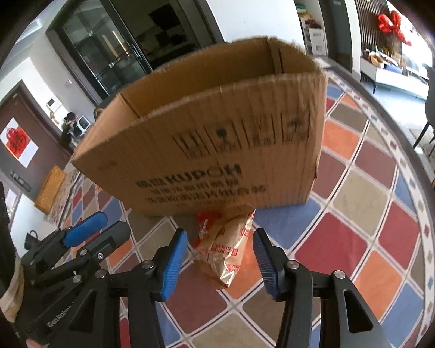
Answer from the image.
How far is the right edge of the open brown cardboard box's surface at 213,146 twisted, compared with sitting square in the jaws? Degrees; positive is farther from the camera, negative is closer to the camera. -3
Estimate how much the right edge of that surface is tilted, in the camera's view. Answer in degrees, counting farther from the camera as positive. -7
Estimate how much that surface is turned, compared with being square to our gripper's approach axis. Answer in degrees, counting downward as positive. 45
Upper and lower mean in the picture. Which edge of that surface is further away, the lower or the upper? the lower edge
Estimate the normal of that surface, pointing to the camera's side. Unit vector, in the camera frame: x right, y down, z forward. (-0.06, 0.82, -0.57)
